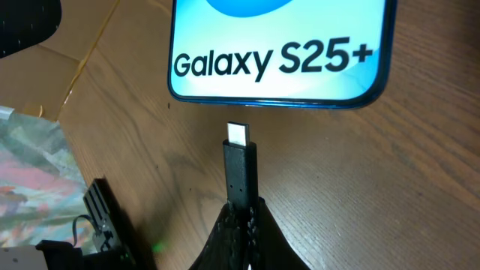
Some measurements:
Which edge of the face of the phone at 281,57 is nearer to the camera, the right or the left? The right edge.
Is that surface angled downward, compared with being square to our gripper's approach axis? No.
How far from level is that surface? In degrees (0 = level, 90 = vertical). 9 deg.
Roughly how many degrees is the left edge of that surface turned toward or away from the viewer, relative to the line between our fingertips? 28 deg away from the viewer.
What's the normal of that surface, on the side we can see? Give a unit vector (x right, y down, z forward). [-0.46, -0.06, -0.88]
